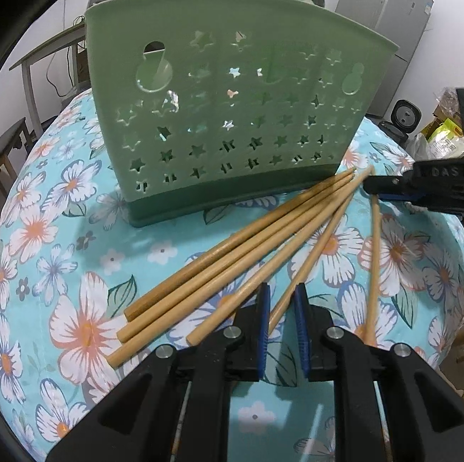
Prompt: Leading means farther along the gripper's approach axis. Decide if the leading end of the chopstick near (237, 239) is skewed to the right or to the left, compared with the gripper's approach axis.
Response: right

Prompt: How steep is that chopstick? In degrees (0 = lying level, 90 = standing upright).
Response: 1°

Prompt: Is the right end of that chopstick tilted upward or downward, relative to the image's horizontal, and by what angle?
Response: 33° up

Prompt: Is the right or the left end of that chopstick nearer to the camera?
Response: left

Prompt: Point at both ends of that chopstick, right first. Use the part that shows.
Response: (354, 167) and (124, 316)

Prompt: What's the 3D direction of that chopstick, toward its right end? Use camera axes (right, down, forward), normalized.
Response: [0.79, -0.48, 0.38]

